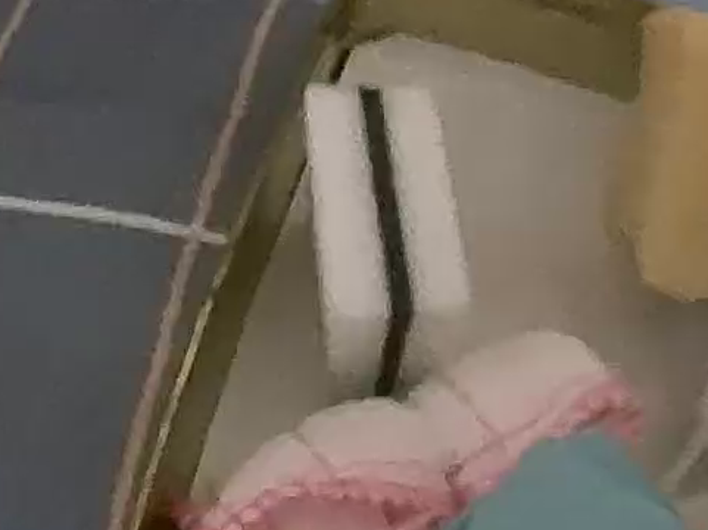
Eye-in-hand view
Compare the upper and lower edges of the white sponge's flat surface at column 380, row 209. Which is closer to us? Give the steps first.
Normal (right, down, forward): [0.06, -0.43, -0.90]
Result: the lower edge
